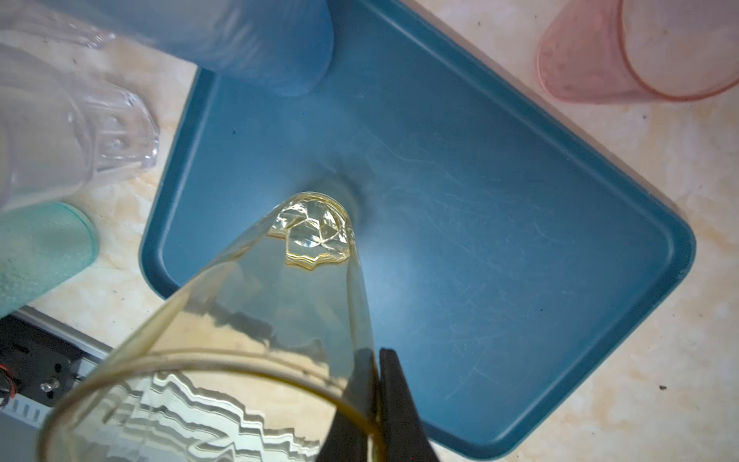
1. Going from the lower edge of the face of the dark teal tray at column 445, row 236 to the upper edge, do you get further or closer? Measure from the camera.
Closer.
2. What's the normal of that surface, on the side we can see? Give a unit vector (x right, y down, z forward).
x=-0.03, y=0.29, z=-0.96
